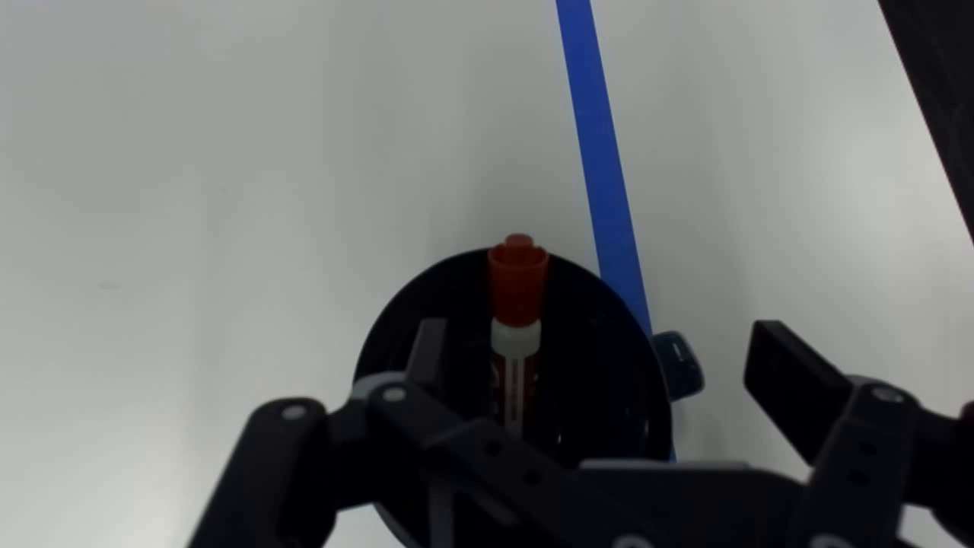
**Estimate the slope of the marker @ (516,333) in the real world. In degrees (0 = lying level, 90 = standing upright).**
47°

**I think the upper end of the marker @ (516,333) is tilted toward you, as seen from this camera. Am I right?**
yes

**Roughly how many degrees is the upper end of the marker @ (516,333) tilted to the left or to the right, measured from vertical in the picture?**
right by 2°

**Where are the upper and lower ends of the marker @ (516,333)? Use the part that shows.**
(520,233) and (512,435)

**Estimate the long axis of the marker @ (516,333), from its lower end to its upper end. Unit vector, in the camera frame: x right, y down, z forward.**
[0.01, -0.88, -0.47]

